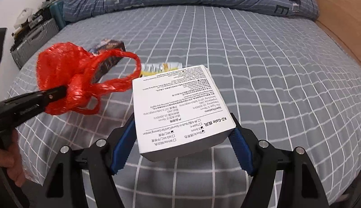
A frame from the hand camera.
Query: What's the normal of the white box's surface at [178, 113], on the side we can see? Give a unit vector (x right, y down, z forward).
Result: [-0.05, -0.52, -0.85]
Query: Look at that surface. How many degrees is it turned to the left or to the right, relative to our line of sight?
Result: 4 degrees left
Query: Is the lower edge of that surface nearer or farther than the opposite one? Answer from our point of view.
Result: Nearer
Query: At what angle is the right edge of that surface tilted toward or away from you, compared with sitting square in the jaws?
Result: 2 degrees toward
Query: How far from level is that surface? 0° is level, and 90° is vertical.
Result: 6 degrees
